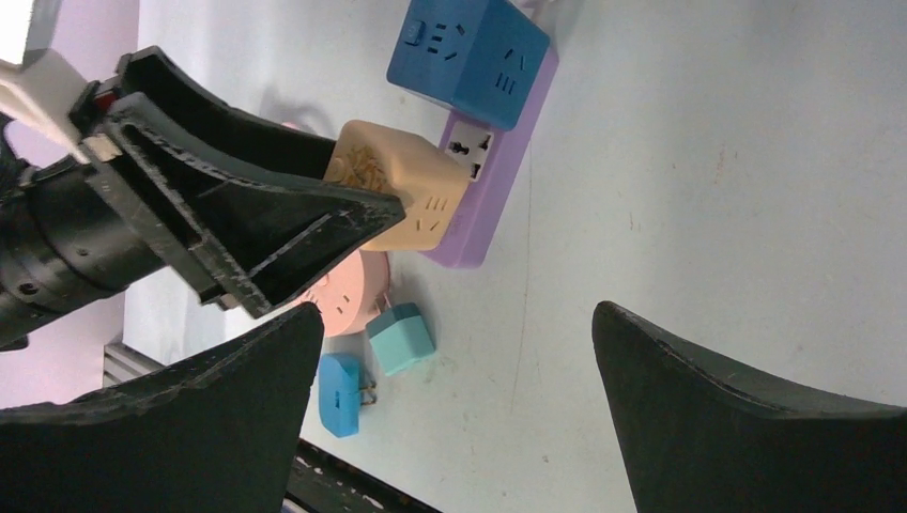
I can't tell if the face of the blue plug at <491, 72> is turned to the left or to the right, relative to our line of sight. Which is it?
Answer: To the right
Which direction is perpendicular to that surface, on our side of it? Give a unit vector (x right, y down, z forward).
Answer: [0.65, 0.43, -0.63]
